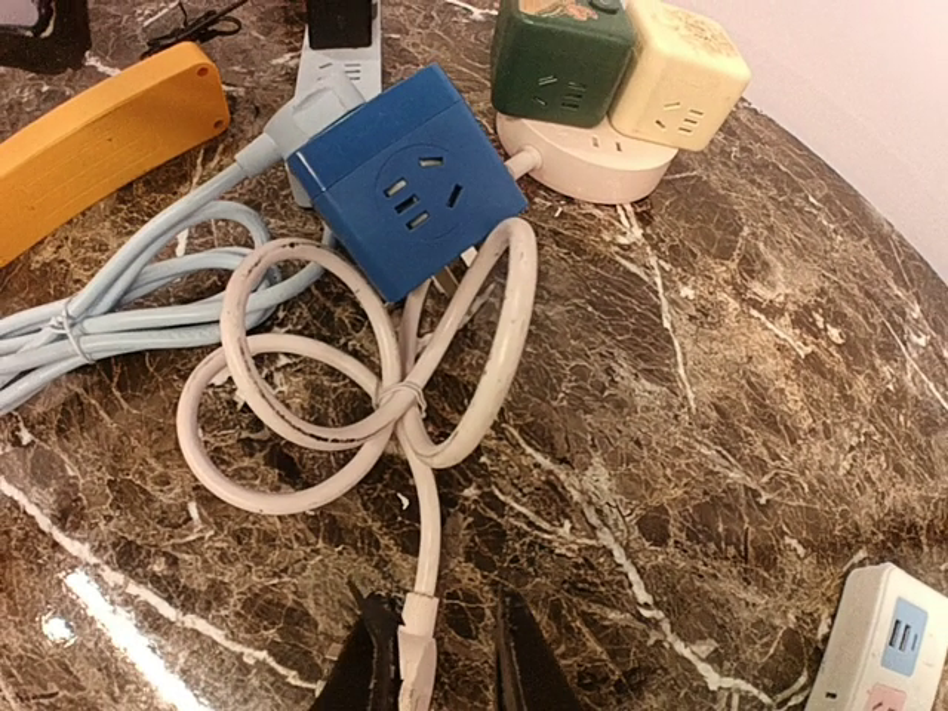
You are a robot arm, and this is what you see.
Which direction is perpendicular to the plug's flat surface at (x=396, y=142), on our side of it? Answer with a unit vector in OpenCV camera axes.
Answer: [0.32, 0.28, -0.91]
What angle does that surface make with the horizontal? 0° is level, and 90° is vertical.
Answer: 40 degrees
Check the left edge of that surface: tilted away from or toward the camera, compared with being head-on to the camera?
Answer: Toward
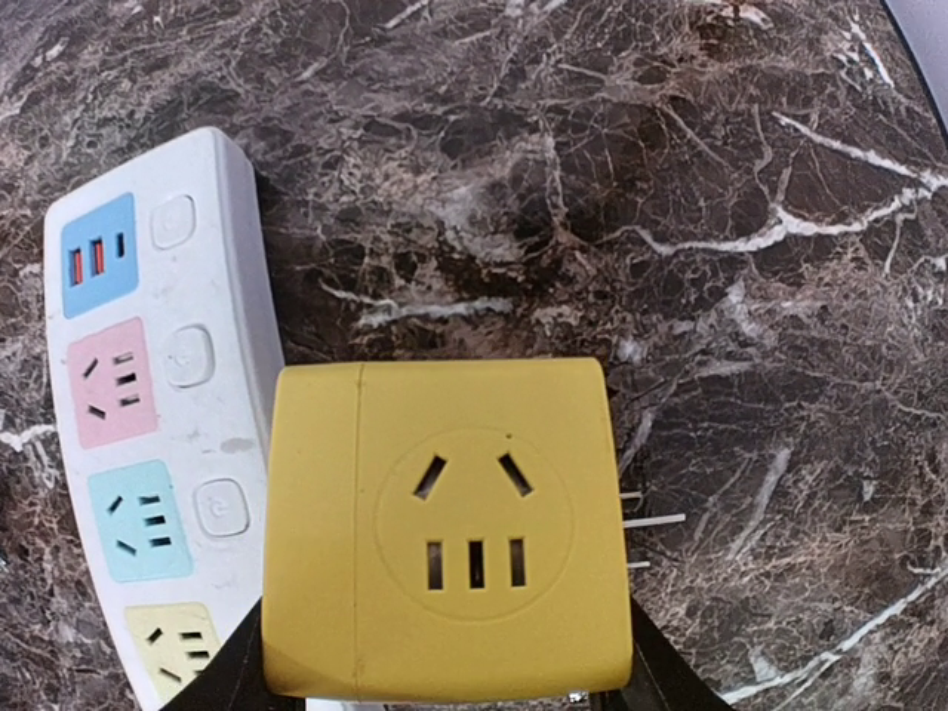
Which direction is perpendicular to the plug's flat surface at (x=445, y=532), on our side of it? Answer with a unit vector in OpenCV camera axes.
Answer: [0.03, -0.42, -0.91]
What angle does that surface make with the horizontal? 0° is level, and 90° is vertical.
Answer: 19 degrees
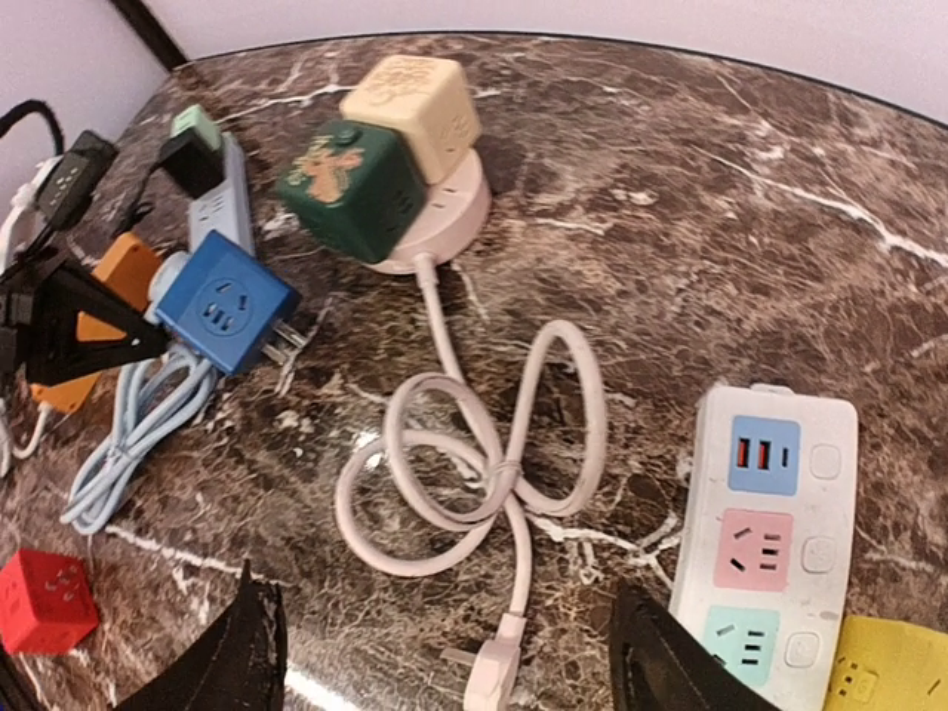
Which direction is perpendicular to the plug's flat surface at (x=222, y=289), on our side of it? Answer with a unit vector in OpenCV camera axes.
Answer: [0.23, -0.09, -0.97]
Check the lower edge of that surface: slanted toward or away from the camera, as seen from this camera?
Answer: Toward
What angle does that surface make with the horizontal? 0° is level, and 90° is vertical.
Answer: 31 degrees
